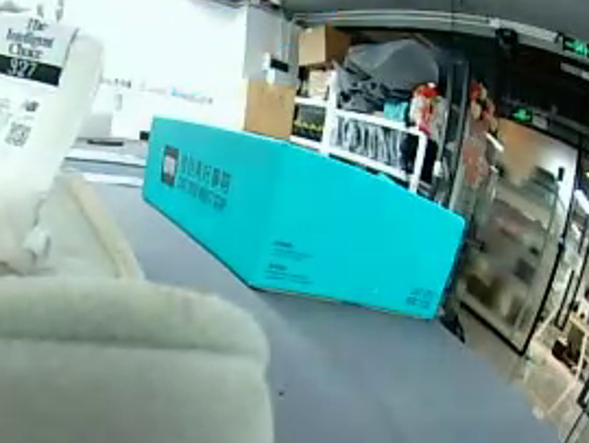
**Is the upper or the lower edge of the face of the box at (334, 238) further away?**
the lower edge

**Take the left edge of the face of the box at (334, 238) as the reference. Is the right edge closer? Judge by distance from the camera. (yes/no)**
no

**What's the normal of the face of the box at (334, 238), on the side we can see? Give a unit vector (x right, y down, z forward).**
(0.54, 0.29, -0.79)

